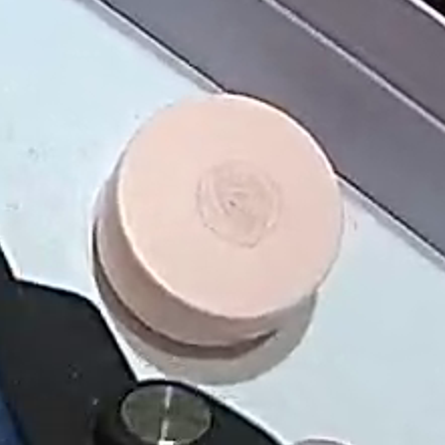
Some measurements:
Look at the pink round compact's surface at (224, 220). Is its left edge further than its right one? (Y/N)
N

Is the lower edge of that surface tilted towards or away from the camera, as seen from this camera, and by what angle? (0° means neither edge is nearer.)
Towards the camera by 25°

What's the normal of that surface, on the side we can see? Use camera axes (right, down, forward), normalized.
x=0.33, y=-0.39, z=-0.86

